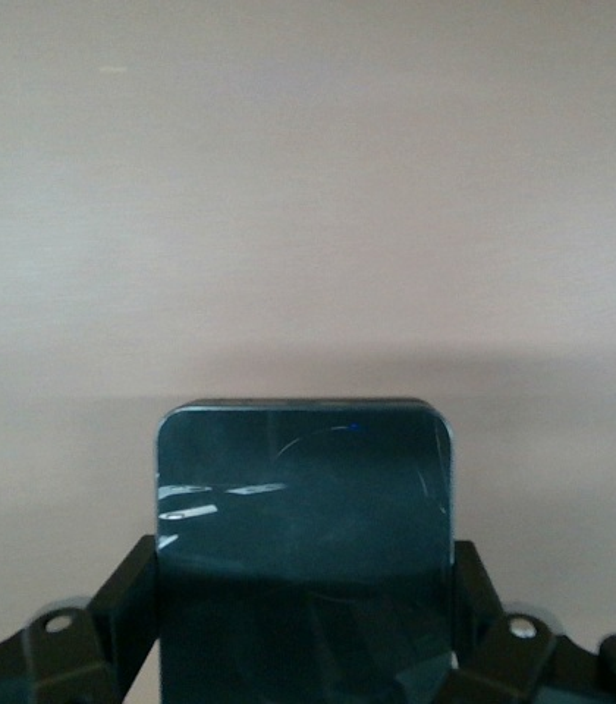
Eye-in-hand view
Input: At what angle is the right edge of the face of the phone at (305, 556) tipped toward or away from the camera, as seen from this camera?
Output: toward by 7 degrees
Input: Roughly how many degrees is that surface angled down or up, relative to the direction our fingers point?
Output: up by 9 degrees
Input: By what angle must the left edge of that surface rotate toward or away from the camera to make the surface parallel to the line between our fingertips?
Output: turn it toward the camera by 3 degrees
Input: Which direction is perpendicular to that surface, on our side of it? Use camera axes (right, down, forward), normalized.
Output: (-0.12, -0.05, -0.99)
